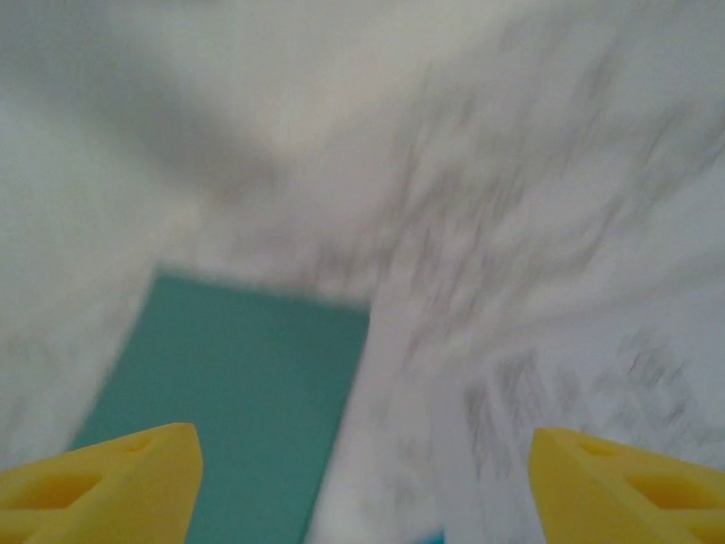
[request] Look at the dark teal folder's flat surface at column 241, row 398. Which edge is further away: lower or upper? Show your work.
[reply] Normal (right, down, forward): [-0.44, -0.35, -0.83]
Result: the upper edge
